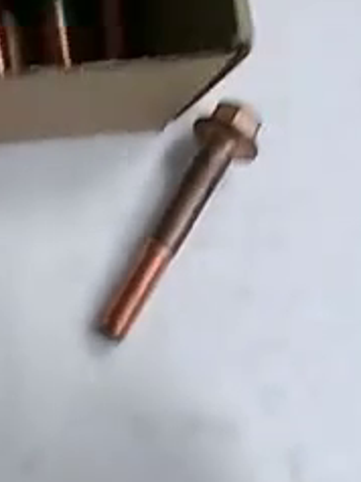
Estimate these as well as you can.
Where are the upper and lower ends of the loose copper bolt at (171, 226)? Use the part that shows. (245, 104) and (104, 337)
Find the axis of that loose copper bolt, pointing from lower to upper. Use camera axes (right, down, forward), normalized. (0.49, -0.84, 0.25)
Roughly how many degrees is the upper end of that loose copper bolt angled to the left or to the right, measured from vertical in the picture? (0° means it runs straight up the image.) Right by 31°.
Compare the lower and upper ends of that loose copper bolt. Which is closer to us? Lower.
